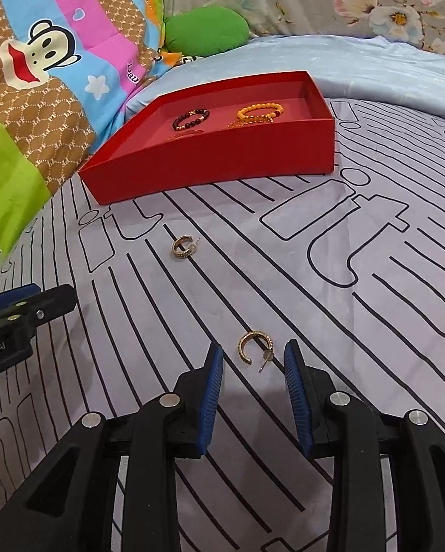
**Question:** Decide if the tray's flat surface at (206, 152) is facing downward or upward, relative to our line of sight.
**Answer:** downward

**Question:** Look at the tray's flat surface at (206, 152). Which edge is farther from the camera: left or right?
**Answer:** the left edge

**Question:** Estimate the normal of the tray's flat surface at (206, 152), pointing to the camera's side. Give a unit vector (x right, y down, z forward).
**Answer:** x=-0.13, y=0.84, z=-0.53

